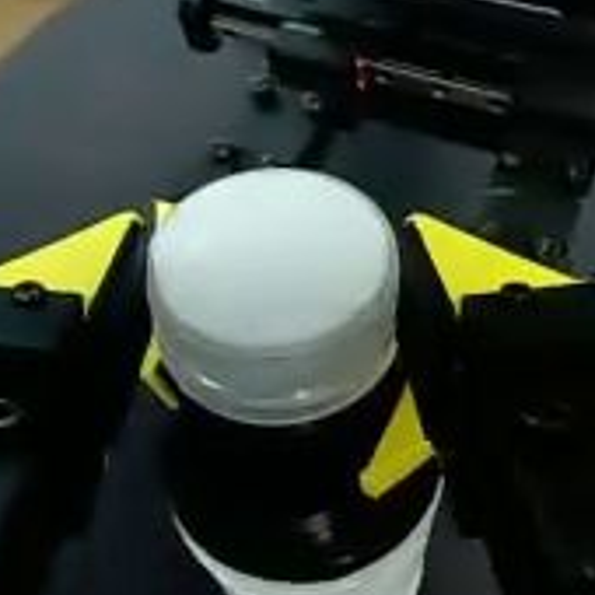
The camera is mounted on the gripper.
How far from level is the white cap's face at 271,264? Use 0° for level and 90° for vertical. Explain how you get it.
Normal (right, down, forward): [-0.01, -0.55, -0.84]
Up: [-0.03, -0.65, -0.76]
Result: 7 degrees
